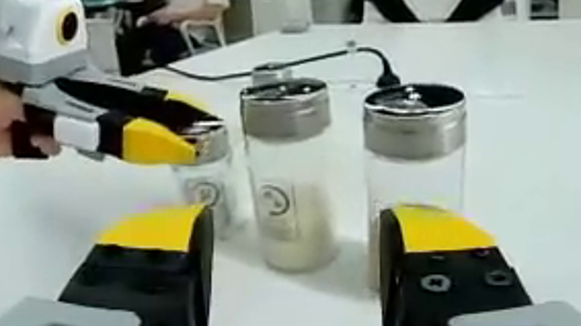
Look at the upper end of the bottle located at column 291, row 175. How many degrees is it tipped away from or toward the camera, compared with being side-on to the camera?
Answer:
27° toward the camera
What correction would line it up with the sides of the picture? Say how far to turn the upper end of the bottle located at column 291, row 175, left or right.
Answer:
turn it 4° right
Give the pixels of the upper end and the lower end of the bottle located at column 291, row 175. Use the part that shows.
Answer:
column 284, row 79 and column 298, row 271
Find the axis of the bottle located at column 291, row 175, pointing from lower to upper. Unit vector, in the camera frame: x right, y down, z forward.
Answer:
x=-0.06, y=-0.91, z=-0.41
